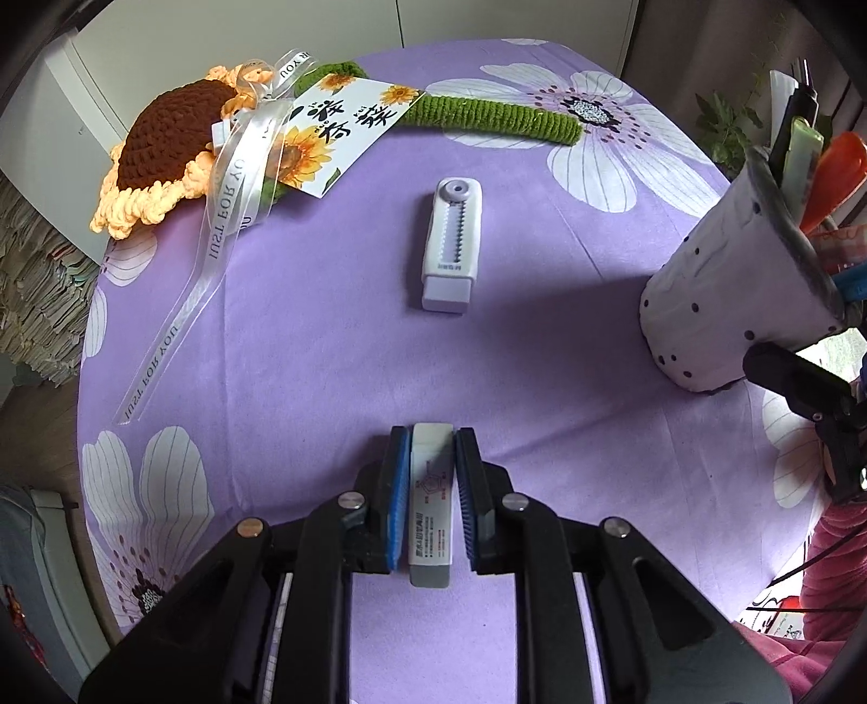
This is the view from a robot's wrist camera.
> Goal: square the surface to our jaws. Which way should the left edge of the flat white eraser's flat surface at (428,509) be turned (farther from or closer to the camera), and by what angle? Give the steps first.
Normal (right, down, forward): x=-0.01, y=-0.33, z=-0.94
Line between the fingertips: x=1.00, y=0.01, z=0.01
Result: turn it 1° closer to the camera
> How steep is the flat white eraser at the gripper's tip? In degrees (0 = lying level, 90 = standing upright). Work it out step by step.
Ends: upper (431,423); lower (429,588)
Axis, lower to upper (right, down, forward): x=0.02, y=-0.94, z=0.33
Up: x=-0.06, y=-0.34, z=-0.94
Result: 0°
